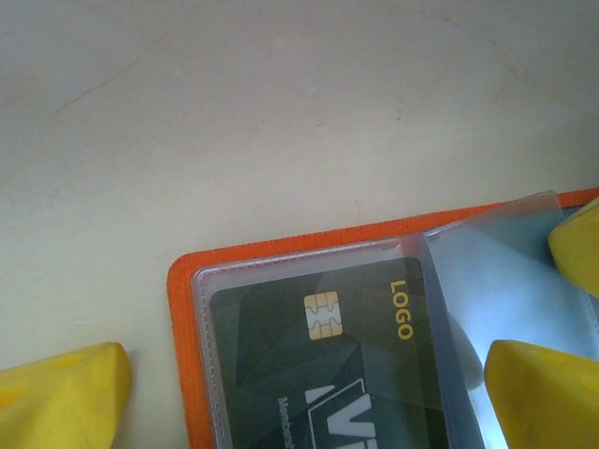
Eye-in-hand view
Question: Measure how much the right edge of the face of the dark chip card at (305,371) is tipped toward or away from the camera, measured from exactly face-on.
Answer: 5 deg away

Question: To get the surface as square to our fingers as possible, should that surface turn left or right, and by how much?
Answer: Turn it 5 deg left

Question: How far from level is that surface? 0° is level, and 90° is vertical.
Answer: 5 deg

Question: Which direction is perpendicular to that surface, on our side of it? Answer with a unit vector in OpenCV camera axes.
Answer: x=0.06, y=-0.09, z=-0.99

